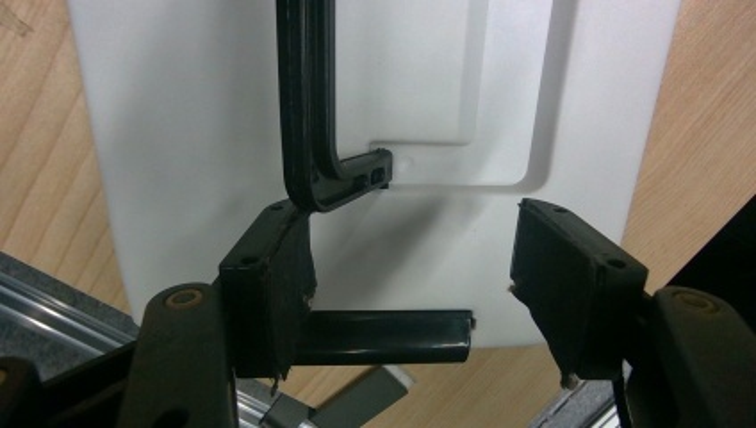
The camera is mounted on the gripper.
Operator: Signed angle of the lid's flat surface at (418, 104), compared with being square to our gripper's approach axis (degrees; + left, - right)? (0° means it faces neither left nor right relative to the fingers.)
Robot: -2
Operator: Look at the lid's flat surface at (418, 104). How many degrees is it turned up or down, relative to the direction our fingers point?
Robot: Up by 1°.
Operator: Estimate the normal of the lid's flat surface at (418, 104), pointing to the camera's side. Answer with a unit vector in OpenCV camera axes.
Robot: [0.03, 0.29, -0.96]
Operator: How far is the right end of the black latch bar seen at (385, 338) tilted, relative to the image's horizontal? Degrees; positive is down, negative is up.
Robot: -1
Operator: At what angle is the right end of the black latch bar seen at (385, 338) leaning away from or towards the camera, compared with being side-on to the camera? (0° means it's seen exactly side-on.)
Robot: Away by 2°.
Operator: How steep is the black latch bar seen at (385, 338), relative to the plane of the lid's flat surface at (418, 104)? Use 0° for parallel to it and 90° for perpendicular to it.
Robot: 0°.
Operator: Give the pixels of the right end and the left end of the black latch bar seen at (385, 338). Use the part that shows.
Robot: (474, 336) and (297, 339)
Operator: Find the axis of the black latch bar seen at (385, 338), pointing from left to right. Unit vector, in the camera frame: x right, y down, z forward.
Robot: [1.00, 0.00, 0.02]
